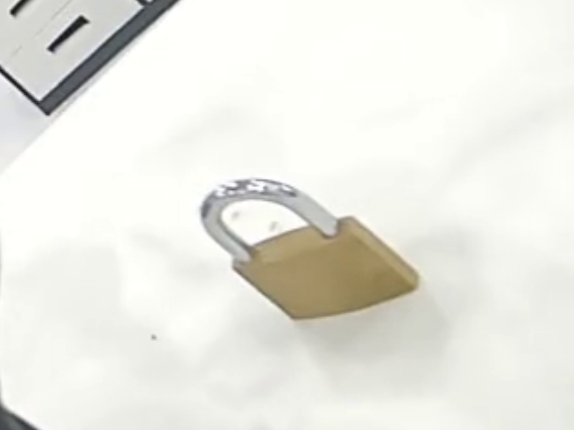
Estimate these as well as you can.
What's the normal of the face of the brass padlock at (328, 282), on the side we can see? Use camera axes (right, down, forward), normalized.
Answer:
x=-0.17, y=0.66, z=-0.73
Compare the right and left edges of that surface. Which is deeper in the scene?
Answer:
Left.
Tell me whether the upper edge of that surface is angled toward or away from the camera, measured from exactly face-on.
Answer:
Toward.
